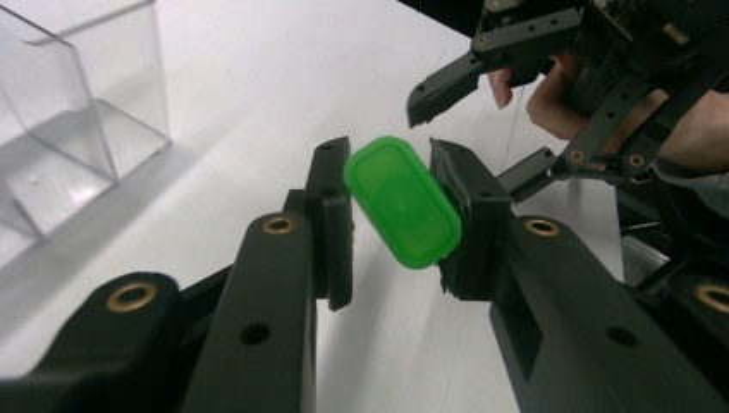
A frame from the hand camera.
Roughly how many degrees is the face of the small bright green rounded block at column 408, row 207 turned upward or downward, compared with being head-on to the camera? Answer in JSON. {"direction": "down", "degrees": 5}
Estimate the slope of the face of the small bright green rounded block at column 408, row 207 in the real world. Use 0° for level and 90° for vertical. 47 deg
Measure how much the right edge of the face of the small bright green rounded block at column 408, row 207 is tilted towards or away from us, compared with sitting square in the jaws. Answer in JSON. {"direction": "towards", "degrees": 3}
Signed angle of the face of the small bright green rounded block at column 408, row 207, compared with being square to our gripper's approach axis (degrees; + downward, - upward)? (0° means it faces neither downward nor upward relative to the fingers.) -12
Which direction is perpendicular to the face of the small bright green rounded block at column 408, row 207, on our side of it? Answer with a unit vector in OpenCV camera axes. x=-0.06, y=0.09, z=-0.99
